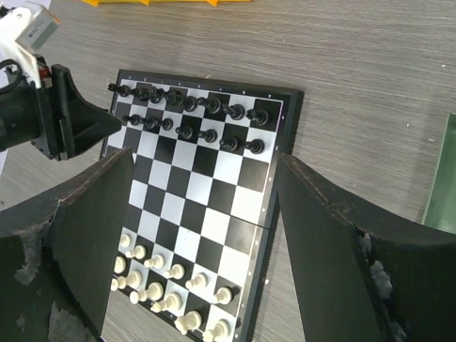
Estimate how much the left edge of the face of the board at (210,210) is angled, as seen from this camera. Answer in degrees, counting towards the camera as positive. -35
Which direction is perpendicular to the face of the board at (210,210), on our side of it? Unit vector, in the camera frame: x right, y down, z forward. x=-0.53, y=-0.03, z=-0.84
